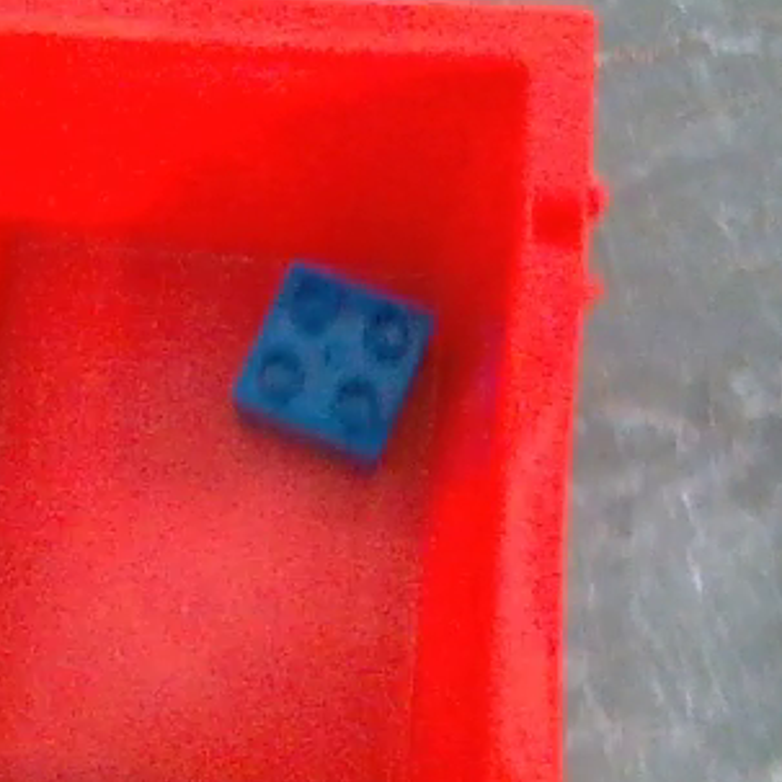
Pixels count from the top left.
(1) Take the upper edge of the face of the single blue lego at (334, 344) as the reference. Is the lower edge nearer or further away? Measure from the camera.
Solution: nearer
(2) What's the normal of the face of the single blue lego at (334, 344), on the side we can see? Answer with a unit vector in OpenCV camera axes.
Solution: (0.06, -0.25, -0.97)
